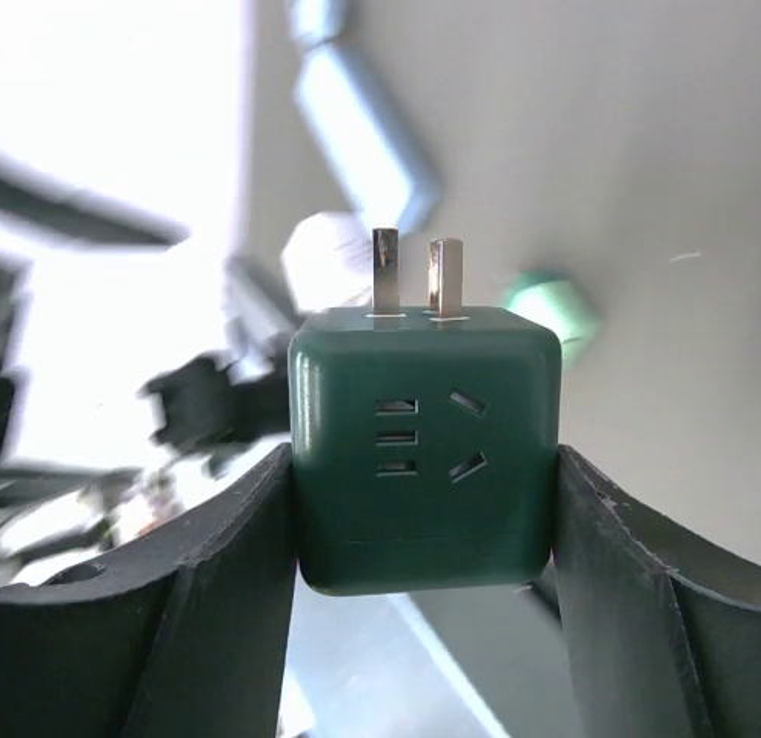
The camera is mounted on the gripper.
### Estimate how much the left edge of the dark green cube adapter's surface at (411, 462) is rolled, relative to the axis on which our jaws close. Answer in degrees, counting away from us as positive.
-5

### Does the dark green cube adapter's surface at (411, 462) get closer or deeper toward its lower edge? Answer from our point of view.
deeper

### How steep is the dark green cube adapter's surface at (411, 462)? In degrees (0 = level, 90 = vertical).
59°

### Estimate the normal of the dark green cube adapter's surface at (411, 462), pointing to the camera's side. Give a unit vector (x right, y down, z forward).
x=-0.02, y=0.18, z=-0.98

